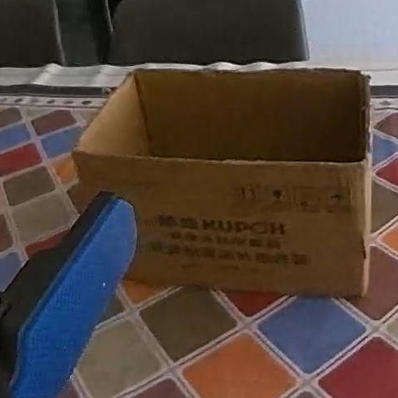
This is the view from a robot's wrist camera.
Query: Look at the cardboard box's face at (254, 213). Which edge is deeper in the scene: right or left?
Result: left
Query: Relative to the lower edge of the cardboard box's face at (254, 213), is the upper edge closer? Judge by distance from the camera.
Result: yes
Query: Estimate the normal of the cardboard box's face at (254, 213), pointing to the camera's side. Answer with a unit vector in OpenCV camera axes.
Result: [-0.28, 0.65, -0.70]
